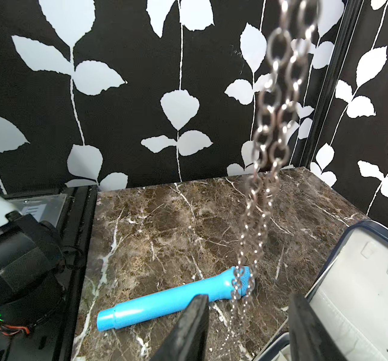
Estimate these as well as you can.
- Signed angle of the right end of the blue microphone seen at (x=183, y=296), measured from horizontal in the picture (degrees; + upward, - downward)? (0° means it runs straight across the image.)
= 18
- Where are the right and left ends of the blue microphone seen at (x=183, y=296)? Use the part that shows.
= (x=250, y=274) and (x=96, y=324)
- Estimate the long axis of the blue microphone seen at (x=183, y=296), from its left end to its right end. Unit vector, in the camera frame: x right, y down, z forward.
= (0.99, -0.15, 0.07)
